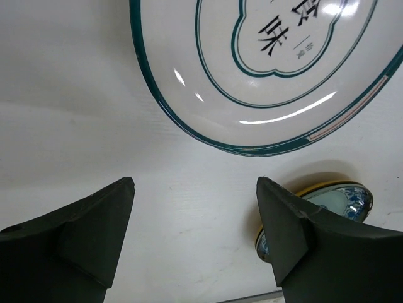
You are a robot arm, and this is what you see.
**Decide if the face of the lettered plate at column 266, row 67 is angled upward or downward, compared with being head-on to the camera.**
Downward.

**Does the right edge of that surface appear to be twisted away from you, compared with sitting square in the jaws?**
Yes.

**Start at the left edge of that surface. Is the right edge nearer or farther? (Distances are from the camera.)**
Farther.

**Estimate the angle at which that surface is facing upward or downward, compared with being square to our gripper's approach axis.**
Upward by 12°.

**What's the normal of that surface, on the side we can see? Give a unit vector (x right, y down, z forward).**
(0.24, 0.59, -0.77)

